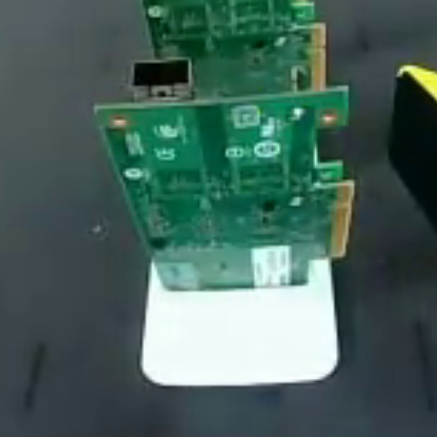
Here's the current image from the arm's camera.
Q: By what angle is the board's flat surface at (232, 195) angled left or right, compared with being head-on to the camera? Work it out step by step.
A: Normal (right, down, forward): (-0.01, 0.86, -0.51)
Result: right by 1 degree
